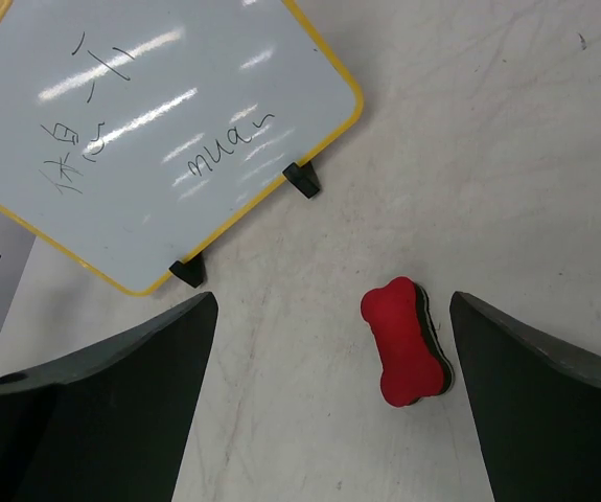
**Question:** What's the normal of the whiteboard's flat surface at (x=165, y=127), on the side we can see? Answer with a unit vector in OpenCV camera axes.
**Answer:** (-0.06, 0.55, -0.83)

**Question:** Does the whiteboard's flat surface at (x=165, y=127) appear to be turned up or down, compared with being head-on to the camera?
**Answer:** down

